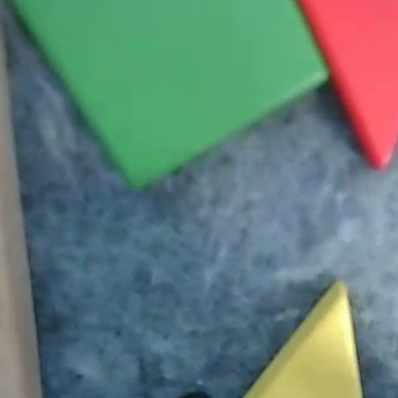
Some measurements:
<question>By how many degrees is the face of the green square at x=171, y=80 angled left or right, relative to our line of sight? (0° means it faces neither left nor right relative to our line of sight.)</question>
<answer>7 deg left.</answer>
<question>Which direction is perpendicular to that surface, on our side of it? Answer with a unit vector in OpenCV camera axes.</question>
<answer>x=-0.08, y=0.25, z=-0.96</answer>
